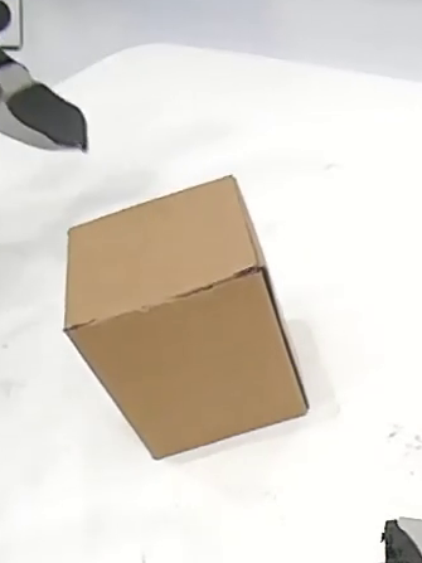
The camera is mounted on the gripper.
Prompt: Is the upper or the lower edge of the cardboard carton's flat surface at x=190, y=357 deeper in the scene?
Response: Lower.

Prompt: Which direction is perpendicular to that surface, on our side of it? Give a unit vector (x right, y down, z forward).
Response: (0.06, 0.53, -0.85)

